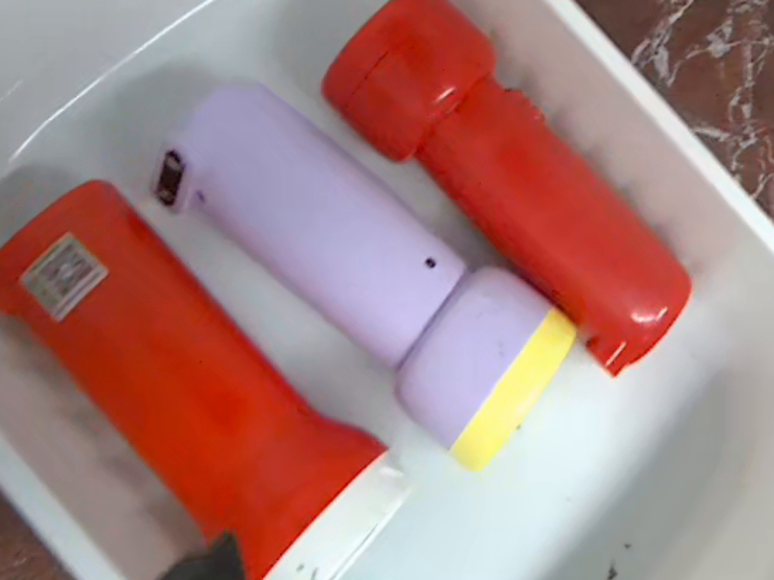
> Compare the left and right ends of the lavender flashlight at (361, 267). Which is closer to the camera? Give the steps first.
Ends: right (528, 413); left (187, 115)
Axis, left to right (right, down, forward): x=0.75, y=0.63, z=-0.19
Result: Right
